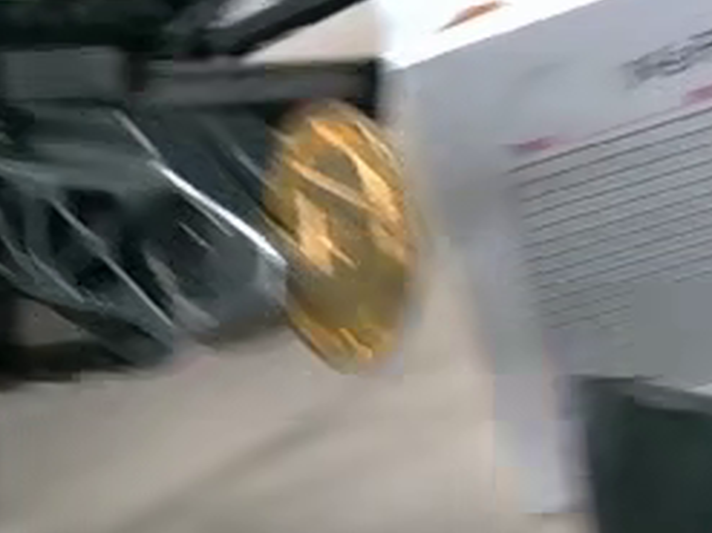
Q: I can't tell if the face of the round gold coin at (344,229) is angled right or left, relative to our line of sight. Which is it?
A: Left.
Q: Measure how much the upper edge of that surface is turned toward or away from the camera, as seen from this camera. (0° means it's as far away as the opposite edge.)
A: 7 degrees away from the camera.
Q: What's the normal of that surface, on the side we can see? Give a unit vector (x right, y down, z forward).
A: [-0.50, -0.08, -0.86]
